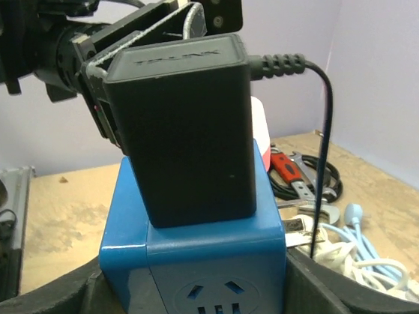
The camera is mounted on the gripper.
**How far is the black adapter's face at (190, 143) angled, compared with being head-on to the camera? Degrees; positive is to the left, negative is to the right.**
0

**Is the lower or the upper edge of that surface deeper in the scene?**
The lower edge

